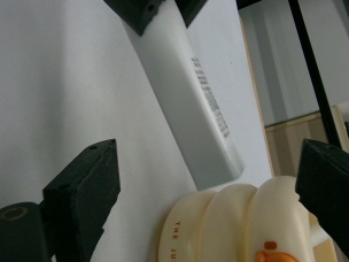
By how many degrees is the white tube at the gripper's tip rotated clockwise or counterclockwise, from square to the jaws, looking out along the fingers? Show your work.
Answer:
Ends: upper [147, 9]; lower [223, 183]
Axis, lower to upper (right, down, forward): x=-0.41, y=-0.91, z=0.01
Fingers: x=0.04, y=-0.28, z=0.96
Result: CCW by 25 deg
